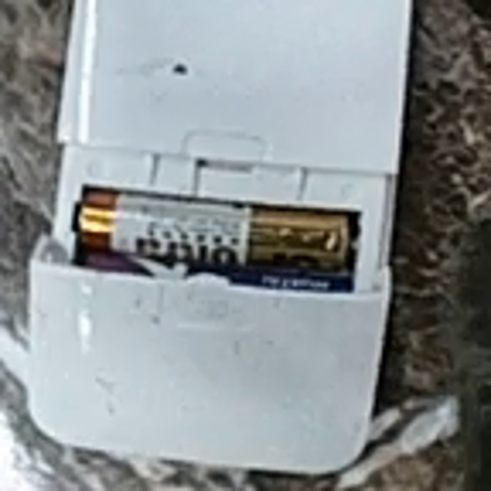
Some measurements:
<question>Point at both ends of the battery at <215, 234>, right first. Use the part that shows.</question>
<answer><355, 245> and <76, 217></answer>
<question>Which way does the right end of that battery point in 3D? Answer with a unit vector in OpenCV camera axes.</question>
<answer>x=0.99, y=0.11, z=-0.04</answer>
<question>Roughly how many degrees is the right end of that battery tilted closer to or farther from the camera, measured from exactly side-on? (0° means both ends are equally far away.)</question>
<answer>4 deg closer to the camera.</answer>
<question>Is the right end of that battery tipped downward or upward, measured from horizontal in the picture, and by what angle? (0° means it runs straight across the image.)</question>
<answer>6 deg downward.</answer>
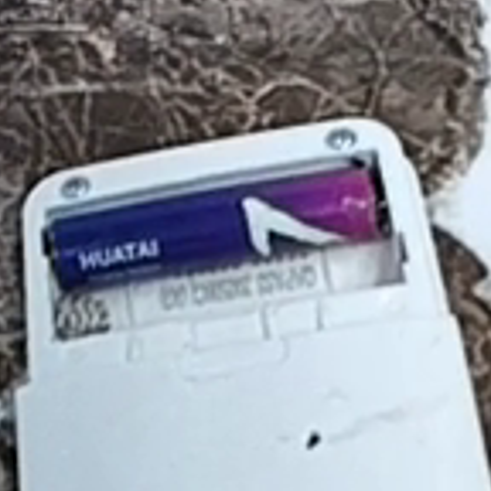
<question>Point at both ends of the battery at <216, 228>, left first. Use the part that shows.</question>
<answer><51, 259> and <382, 203></answer>
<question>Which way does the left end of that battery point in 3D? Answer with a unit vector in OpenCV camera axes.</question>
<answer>x=-0.99, y=0.17, z=0.04</answer>
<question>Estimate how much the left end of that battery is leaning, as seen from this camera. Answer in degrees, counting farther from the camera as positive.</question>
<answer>3</answer>
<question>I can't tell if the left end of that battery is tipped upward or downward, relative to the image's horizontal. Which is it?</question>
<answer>Downward.</answer>
